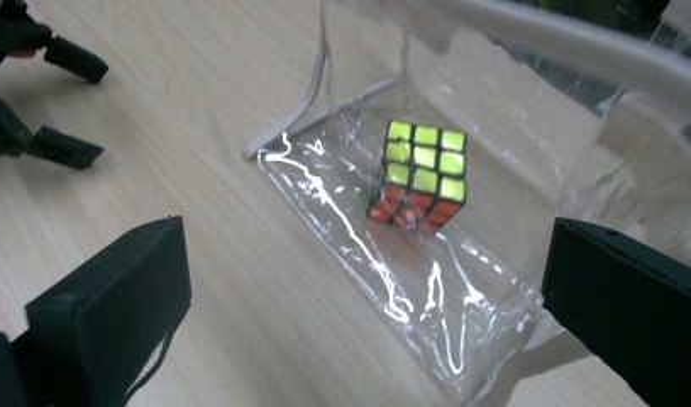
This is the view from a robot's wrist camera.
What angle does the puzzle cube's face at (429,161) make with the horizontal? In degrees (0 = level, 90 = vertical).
10°
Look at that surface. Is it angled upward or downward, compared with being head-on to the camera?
Upward
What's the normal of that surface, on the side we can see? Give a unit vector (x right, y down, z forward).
[0.04, -0.46, -0.89]
